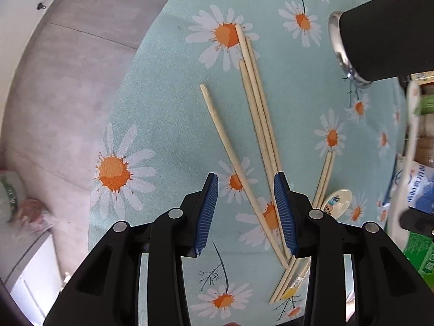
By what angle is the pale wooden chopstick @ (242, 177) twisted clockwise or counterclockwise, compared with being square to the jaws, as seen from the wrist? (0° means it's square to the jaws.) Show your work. Ends: upper (201, 83); lower (286, 268)
Axis, lower to upper (right, down, forward): [-0.41, -0.88, -0.25]
Fingers: [0.14, -0.42, 0.90]
Result: 23 degrees CCW
